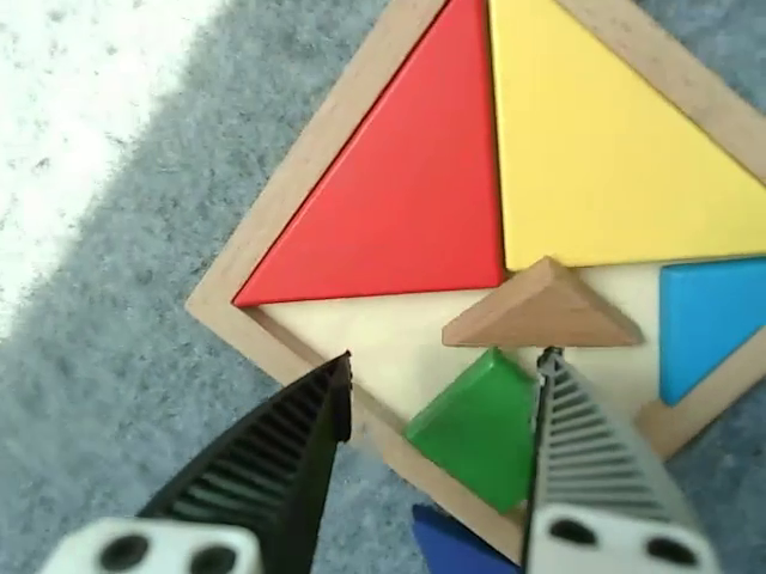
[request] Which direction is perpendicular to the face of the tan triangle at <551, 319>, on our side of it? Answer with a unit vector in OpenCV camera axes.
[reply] [-0.10, 0.65, -0.75]
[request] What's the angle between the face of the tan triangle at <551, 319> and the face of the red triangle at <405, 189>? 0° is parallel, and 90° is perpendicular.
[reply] 27°
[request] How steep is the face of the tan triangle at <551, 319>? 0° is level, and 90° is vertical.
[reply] 25°
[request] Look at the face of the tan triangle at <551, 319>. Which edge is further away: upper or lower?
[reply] The lower edge
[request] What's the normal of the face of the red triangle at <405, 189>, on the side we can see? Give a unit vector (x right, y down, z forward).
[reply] [-0.16, 0.24, -0.96]
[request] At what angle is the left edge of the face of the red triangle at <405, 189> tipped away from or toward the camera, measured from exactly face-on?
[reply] 7° away from the camera
